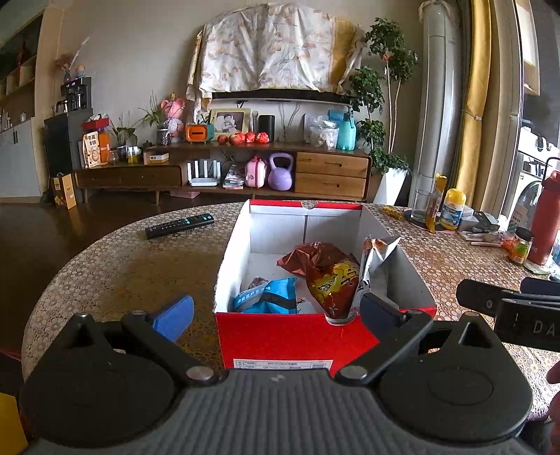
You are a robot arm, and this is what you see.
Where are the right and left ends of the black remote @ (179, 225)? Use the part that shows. (214, 216) and (145, 234)
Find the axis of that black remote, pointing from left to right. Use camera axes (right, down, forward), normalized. [0.80, -0.23, 0.56]
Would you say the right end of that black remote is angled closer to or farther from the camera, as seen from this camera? Farther
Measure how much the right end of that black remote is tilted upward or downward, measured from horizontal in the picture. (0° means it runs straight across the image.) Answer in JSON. {"direction": "up", "degrees": 14}
